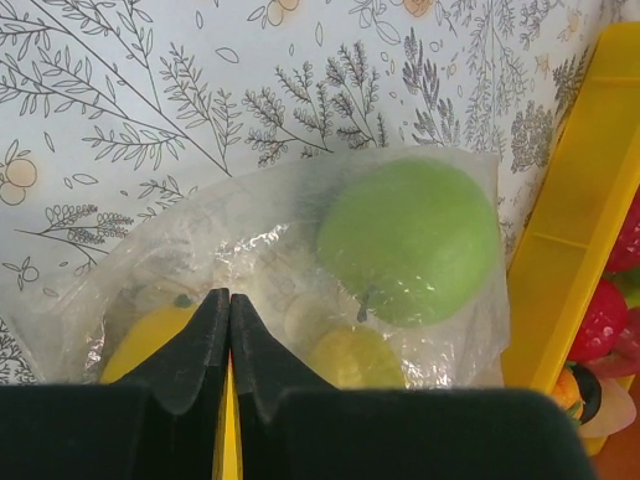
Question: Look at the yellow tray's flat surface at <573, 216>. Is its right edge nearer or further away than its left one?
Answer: Nearer

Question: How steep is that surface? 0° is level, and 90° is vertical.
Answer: 78 degrees

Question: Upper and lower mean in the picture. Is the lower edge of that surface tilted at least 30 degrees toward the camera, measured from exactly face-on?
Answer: No

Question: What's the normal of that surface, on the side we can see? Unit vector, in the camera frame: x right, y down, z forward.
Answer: [-0.77, -0.23, -0.59]

